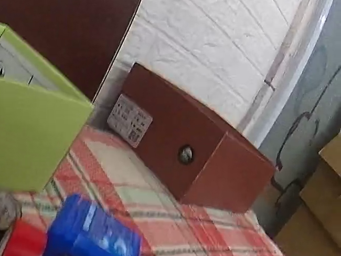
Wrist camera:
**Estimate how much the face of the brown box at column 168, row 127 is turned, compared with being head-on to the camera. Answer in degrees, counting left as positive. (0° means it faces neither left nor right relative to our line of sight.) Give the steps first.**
Normal (right, down, forward): x=-0.49, y=-0.18, z=-0.85
Result: 30

